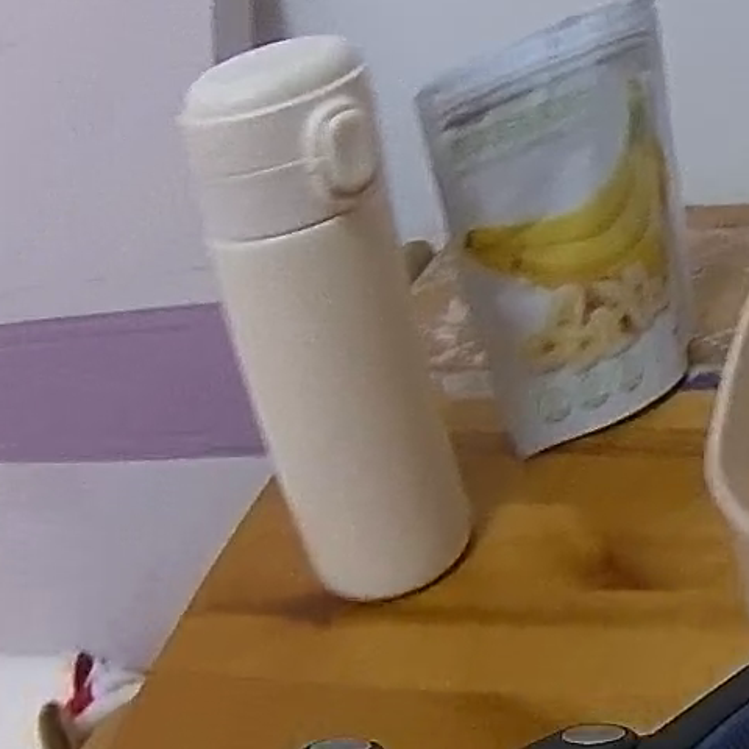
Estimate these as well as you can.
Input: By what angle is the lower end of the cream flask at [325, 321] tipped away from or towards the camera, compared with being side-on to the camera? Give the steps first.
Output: Ends: lower [414, 592]; upper [267, 43]
Axis, upper to lower (right, down, forward): [0.26, 0.85, 0.46]
Result: 26° away
